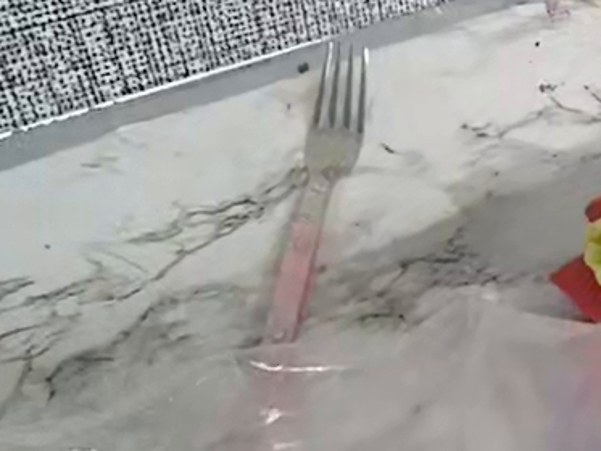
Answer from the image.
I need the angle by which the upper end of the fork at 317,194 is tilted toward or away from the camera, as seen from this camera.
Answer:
40° away
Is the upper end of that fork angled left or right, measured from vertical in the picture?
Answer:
Right
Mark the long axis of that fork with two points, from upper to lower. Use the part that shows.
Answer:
358,46 and 275,345
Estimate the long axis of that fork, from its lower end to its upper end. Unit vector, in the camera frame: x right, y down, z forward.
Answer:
(0.22, -0.76, 0.62)
